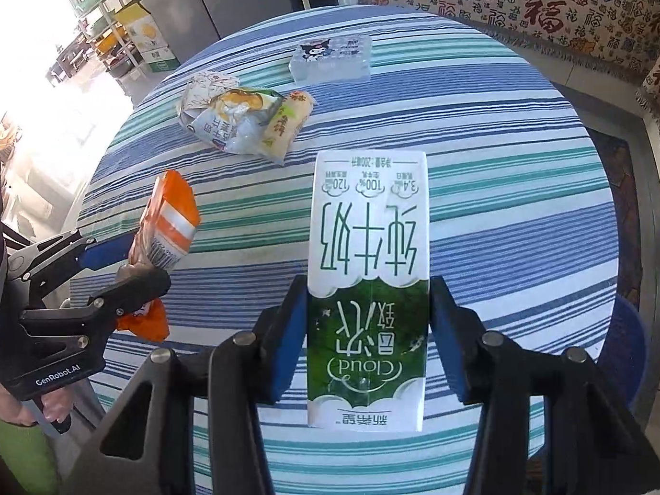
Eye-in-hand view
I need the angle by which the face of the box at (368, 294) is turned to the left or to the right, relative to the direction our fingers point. to the left by 2°
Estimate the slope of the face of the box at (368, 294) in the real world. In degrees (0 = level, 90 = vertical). 12°
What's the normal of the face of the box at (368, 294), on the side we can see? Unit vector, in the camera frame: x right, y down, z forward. [-0.16, -0.15, -0.98]
